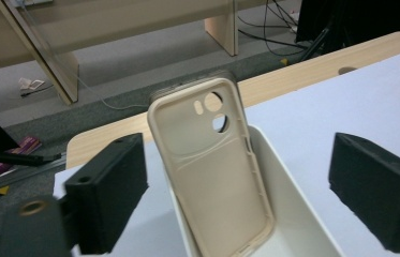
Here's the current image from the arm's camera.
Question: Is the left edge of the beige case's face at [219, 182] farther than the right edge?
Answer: No

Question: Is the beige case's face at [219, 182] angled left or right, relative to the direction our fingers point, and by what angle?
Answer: Right by 27 degrees

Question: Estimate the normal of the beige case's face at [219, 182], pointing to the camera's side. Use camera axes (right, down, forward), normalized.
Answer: x=0.36, y=0.06, z=-0.93

